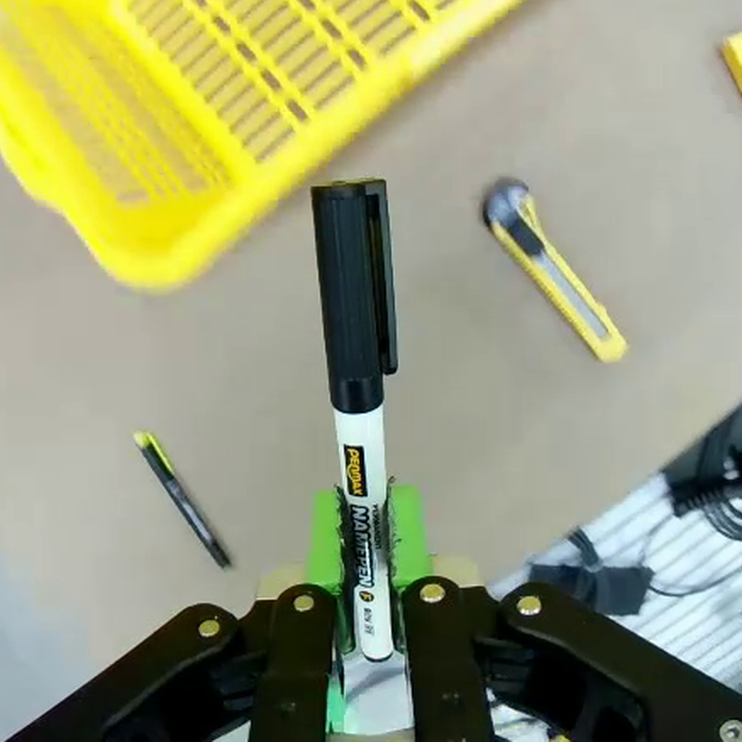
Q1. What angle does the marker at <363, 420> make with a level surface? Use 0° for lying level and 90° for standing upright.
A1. 4 degrees.

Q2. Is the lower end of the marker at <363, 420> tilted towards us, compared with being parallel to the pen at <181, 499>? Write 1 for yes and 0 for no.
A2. 0

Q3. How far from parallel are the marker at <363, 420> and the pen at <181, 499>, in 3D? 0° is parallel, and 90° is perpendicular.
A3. 26 degrees.

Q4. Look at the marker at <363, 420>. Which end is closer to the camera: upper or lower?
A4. Upper.

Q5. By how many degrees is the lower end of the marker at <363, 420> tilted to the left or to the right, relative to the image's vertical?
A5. Right by 3 degrees.

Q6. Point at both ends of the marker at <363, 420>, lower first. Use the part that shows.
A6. <373, 660> and <349, 181>

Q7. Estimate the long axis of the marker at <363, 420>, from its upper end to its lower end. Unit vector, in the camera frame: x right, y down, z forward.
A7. [0.04, 0.94, 0.34]

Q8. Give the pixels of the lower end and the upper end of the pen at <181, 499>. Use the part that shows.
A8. <227, 567> and <138, 430>

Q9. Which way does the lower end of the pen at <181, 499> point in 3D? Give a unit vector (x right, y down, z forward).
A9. [0.47, 0.86, 0.22]

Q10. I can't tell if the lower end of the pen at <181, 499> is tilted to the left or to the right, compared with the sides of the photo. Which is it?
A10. Right.

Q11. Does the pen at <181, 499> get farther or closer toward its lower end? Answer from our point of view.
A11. Farther.

